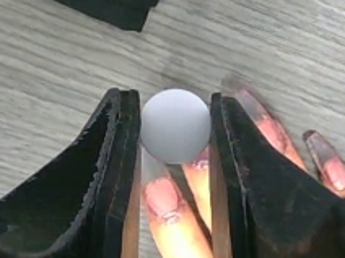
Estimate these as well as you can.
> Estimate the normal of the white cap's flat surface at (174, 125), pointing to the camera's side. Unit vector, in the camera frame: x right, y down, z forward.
[-0.06, 0.07, -1.00]
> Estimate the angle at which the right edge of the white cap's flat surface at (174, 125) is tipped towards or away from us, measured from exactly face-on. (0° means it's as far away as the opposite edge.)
3° towards us
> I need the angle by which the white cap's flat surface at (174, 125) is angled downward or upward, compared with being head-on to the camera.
4° downward
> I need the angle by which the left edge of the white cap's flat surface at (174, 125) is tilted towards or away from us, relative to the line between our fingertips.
3° away from us
